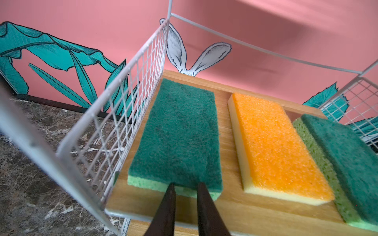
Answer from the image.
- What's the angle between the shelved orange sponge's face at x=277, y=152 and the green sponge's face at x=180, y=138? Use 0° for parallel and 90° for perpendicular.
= 1 deg
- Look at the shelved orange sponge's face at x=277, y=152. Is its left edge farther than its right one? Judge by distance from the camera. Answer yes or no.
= no
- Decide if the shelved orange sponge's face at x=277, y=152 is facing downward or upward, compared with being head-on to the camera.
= up
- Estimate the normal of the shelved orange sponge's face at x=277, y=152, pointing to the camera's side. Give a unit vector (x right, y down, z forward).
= [0.20, -0.65, -0.73]
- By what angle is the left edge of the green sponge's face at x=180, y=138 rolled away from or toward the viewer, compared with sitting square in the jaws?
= toward by 9 deg
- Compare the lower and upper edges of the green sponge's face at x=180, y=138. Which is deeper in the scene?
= upper
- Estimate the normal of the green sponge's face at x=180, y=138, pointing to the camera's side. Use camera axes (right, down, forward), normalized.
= [0.19, -0.66, -0.72]
